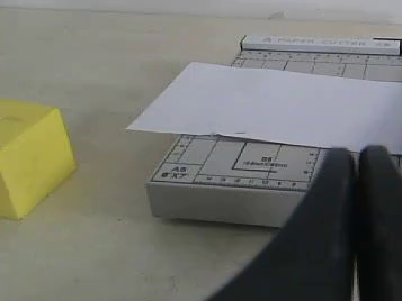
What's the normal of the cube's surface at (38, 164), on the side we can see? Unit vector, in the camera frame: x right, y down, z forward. (0.85, 0.15, -0.51)
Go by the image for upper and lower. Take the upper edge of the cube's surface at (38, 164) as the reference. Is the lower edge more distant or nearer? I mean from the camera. more distant
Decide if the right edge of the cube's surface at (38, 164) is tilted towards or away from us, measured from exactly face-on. away from us
